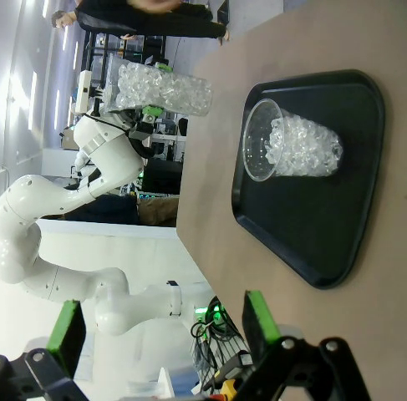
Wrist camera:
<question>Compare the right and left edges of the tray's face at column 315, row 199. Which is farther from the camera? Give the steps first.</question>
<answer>Normal (right, down, forward): (-0.94, -0.06, -0.35)
Result: the left edge</answer>
